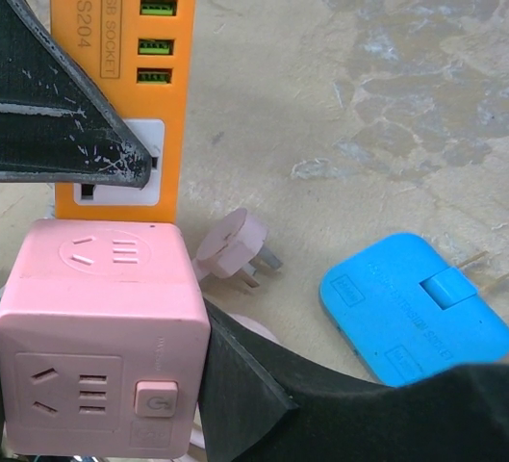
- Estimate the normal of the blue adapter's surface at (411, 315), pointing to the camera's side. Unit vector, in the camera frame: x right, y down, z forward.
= x=-0.09, y=-0.34, z=-0.94
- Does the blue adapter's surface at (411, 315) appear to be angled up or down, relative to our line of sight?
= up
